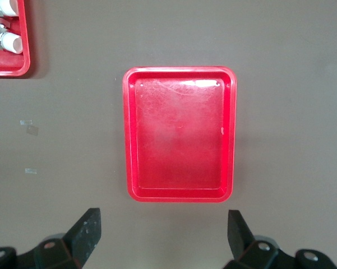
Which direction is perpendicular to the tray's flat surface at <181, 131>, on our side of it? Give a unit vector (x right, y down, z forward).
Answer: [-0.09, 0.16, -0.98]
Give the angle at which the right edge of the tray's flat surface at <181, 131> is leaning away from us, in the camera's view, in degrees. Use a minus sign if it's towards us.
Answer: -2
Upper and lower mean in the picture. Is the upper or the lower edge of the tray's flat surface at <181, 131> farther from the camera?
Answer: Lower.
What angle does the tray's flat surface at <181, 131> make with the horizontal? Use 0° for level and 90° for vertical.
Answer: 0°.
